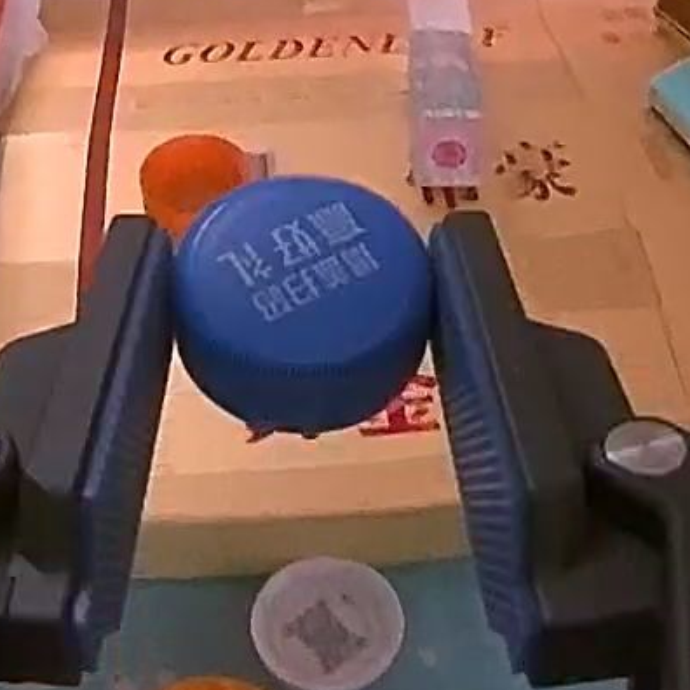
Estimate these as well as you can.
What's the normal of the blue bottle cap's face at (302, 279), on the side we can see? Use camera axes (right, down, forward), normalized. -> (0.08, -0.41, -0.91)
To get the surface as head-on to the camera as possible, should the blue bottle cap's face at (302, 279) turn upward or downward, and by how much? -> turn it down by 28°
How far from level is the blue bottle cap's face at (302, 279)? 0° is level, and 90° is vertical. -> 10°
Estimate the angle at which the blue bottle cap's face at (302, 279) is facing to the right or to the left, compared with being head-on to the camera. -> right by 3°
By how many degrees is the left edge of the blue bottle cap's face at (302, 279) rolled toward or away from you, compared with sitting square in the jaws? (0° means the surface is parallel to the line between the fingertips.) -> toward by 2°
